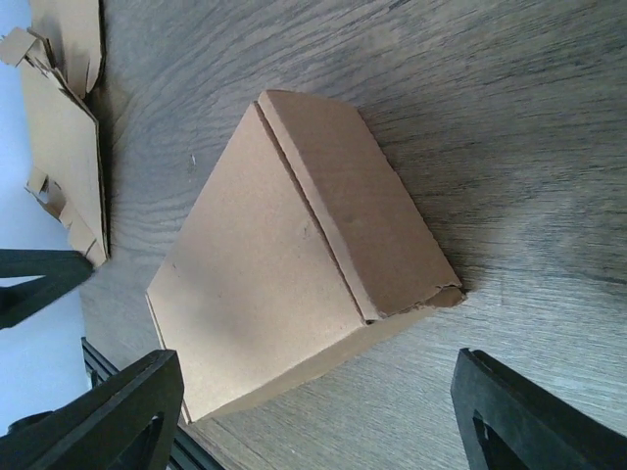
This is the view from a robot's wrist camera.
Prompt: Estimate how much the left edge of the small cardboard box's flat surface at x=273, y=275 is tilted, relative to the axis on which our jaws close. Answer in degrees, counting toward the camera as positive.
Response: -47

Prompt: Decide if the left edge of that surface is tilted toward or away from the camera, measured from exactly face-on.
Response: Away.

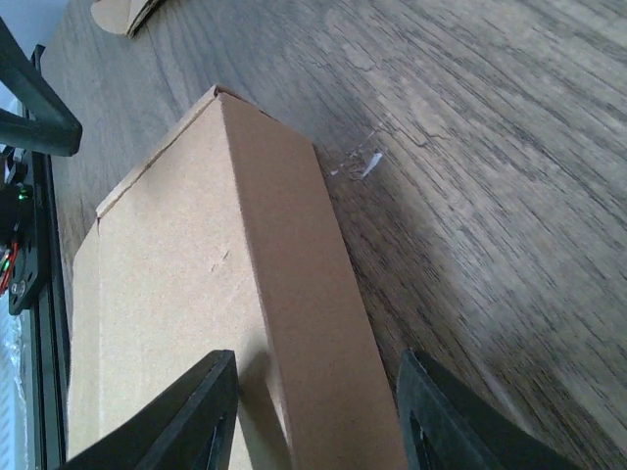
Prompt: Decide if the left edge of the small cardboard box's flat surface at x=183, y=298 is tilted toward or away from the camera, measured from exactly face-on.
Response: Away.

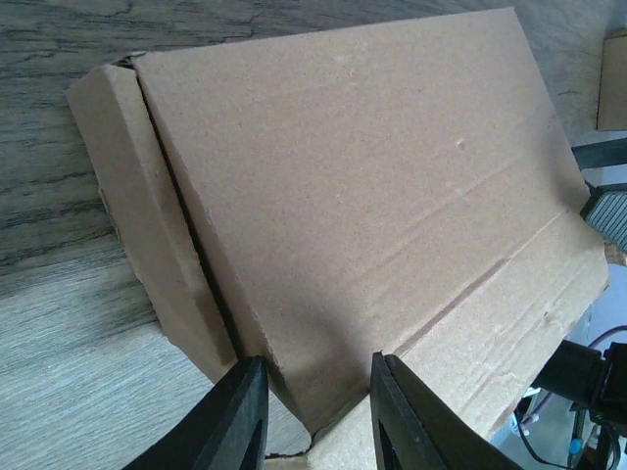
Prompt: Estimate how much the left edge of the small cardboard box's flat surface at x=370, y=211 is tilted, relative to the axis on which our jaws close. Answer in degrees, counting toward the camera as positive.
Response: 33

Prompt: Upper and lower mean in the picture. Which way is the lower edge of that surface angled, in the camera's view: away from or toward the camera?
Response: Toward.

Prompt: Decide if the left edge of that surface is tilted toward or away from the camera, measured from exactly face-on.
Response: Toward.

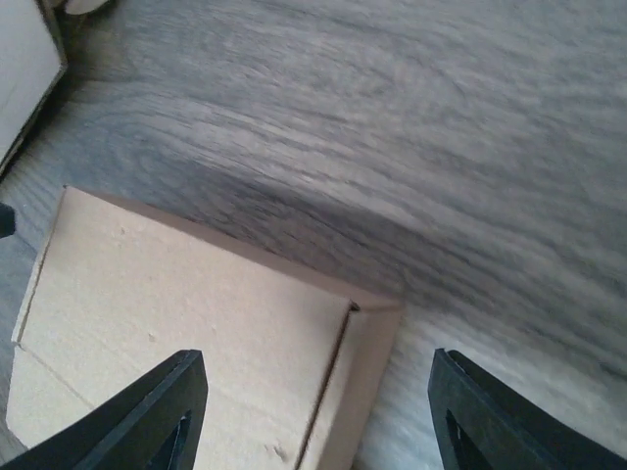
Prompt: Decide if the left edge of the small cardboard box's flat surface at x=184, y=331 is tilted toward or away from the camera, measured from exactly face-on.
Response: Away.

